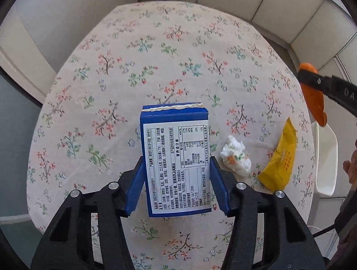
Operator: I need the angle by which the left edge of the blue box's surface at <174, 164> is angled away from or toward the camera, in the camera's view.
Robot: 4° toward.
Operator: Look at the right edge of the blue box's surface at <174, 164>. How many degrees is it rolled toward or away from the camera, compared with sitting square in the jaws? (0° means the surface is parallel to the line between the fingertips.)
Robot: 5° away.
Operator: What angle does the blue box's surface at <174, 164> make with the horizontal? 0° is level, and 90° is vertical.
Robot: 11°.
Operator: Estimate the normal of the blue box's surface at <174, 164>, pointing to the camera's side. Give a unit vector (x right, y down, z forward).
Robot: x=0.10, y=-0.03, z=-0.99
